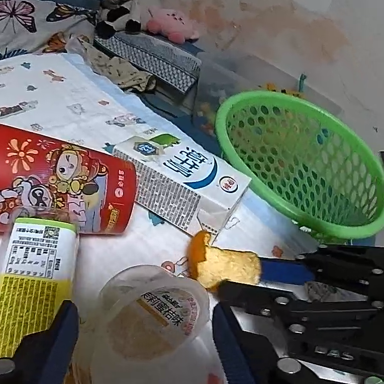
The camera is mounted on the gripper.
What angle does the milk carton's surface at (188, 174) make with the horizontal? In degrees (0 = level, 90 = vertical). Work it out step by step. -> Normal (right, down, forward): [0.32, -0.76, -0.57]
Up: [0.28, -0.72, -0.63]
Result: 5 degrees.
